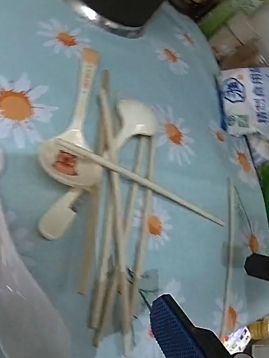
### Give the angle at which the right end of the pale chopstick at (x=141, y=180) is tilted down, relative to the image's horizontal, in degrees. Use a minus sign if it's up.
27

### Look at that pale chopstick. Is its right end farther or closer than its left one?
farther

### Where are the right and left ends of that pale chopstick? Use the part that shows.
(x=224, y=225) and (x=54, y=140)

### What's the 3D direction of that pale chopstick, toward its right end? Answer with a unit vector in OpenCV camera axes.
x=0.73, y=0.35, z=0.58

